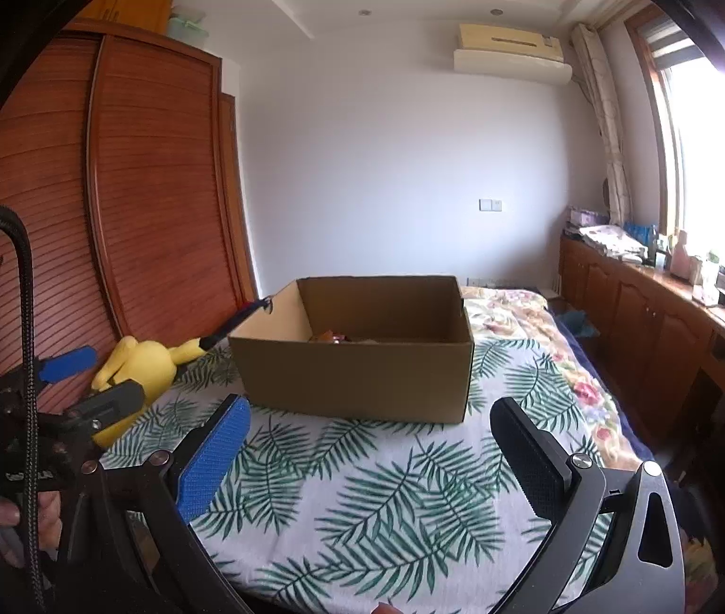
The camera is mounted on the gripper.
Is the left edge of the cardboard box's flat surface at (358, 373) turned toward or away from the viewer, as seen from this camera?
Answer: away
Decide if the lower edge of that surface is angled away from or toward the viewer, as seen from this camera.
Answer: away
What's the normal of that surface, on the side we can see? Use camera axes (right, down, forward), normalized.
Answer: [-0.20, 0.44, -0.88]
